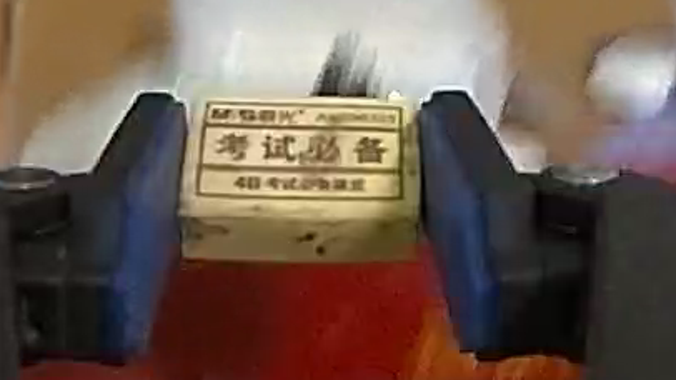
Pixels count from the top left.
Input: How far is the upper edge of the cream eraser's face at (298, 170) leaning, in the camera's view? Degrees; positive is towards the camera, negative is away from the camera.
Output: -40
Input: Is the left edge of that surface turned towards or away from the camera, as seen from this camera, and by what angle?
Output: 2 degrees away
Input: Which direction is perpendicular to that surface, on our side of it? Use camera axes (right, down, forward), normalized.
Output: [0.00, -0.63, -0.78]
